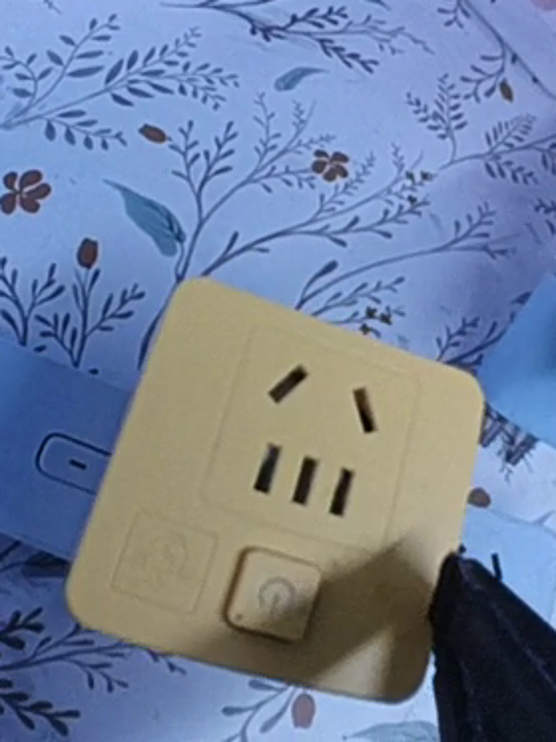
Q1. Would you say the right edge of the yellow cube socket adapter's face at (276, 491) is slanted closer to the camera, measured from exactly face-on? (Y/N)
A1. N

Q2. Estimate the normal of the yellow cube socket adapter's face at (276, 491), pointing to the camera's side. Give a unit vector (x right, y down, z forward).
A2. x=0.29, y=-0.28, z=-0.92

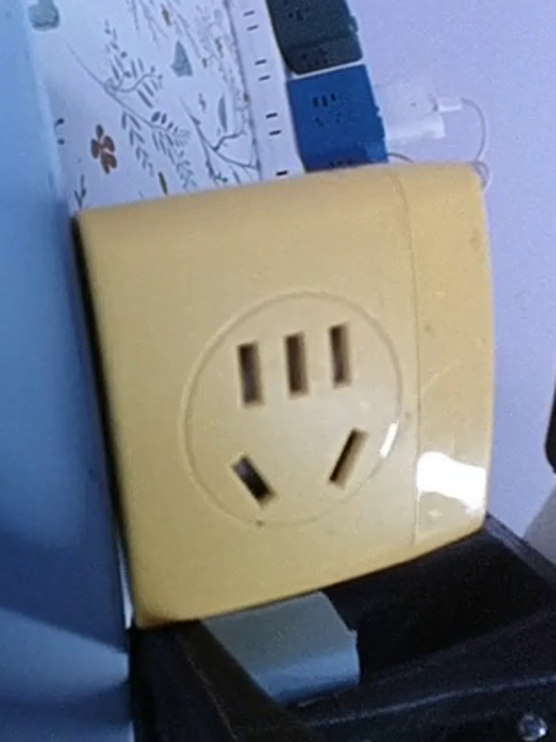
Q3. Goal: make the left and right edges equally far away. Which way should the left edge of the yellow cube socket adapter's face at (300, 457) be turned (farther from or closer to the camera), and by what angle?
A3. turn it 22 deg farther from the camera

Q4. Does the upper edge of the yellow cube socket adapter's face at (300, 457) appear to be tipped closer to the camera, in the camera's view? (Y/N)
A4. Y

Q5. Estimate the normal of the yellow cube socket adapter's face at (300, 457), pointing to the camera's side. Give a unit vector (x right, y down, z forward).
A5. x=0.33, y=0.21, z=-0.92

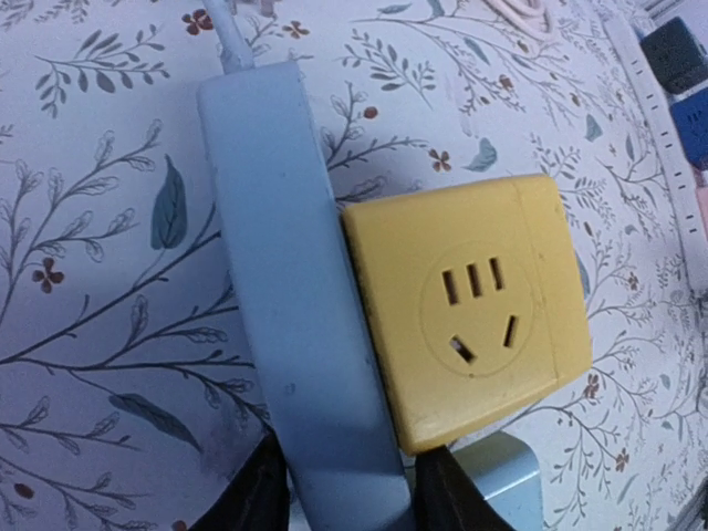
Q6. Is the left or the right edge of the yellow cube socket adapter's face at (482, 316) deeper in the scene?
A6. right

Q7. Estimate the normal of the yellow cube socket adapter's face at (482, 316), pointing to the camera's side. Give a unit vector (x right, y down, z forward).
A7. x=0.20, y=-0.10, z=-0.97

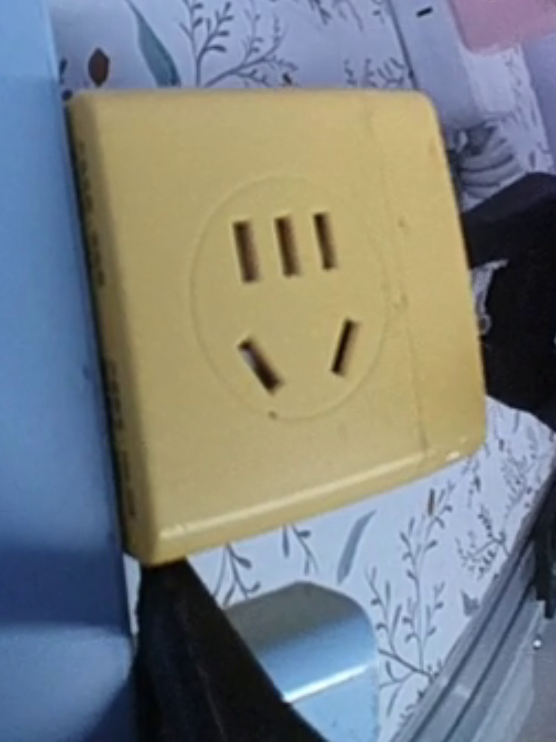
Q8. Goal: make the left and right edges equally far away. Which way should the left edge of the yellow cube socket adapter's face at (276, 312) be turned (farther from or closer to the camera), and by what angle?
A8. turn it 36 deg farther from the camera

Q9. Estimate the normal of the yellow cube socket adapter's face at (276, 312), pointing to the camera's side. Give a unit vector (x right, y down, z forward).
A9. x=0.59, y=-0.02, z=-0.81

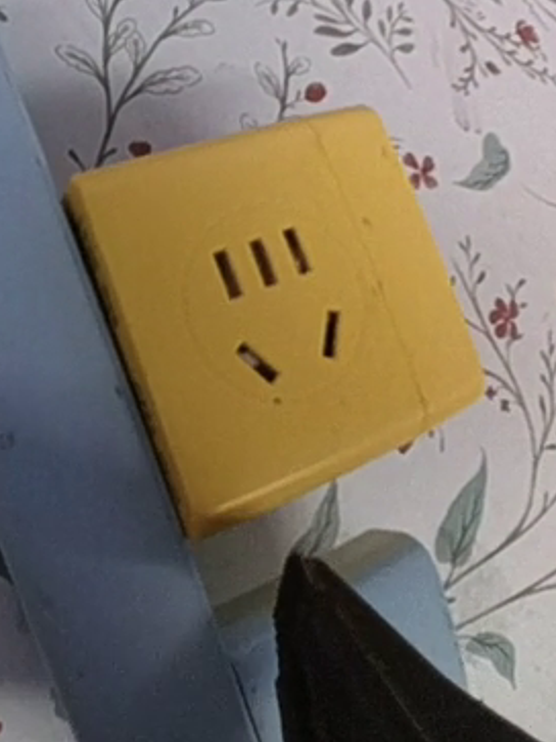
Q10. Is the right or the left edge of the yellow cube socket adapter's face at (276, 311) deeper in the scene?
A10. right

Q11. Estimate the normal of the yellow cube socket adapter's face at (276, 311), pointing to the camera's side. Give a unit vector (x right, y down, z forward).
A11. x=0.38, y=-0.11, z=-0.92

